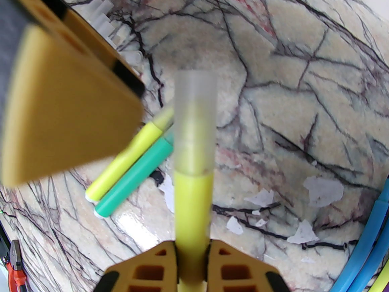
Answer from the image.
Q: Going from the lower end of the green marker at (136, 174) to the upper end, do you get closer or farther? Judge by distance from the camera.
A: closer
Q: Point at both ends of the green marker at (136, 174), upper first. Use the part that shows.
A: (177, 132) and (97, 216)
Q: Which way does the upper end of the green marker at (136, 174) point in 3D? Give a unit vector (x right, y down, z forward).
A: x=0.69, y=-0.72, z=-0.08
